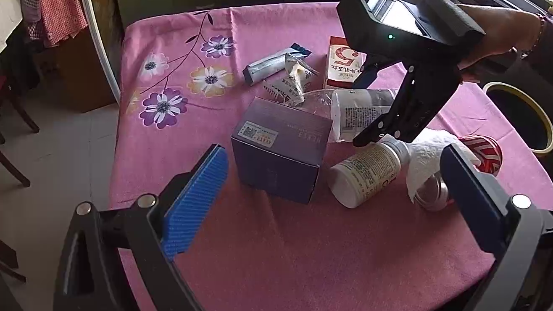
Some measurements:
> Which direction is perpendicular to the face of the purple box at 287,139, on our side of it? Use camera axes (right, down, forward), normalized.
[0.01, -0.54, -0.84]
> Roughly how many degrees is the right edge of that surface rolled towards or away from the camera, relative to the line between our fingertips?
9° away from the camera
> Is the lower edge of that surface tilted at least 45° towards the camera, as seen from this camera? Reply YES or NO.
NO
